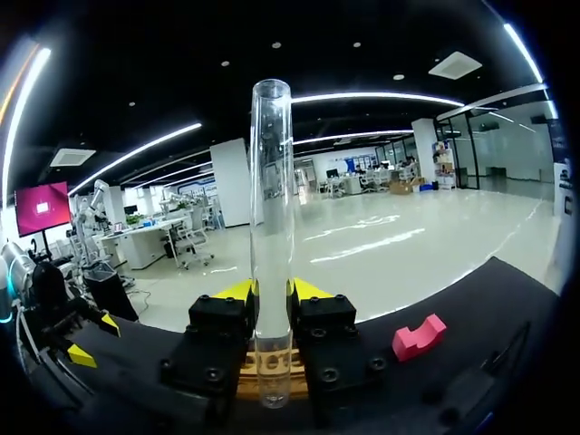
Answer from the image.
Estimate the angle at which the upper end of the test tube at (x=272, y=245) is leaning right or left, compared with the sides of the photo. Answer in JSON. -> {"direction": "left", "degrees": 1}
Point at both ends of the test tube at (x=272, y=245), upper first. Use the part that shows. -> (x=272, y=79) and (x=275, y=408)
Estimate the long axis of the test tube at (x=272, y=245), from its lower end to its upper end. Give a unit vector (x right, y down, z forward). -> (-0.01, -1.00, 0.02)
